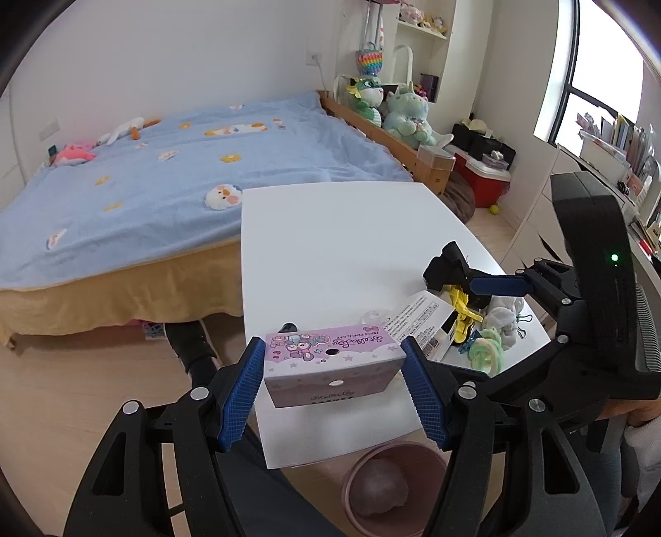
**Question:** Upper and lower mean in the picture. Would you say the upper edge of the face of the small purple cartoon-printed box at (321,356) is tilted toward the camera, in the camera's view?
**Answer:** no

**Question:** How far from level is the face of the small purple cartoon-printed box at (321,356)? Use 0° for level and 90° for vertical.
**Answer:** 23 deg

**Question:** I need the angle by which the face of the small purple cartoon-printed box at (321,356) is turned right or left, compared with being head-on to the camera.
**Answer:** 4 deg left

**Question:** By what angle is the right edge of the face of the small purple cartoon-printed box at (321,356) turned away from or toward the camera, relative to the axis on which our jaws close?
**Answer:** 2 deg toward

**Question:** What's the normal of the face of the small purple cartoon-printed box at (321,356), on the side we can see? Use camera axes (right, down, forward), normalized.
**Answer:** x=-0.03, y=-0.92, z=-0.40

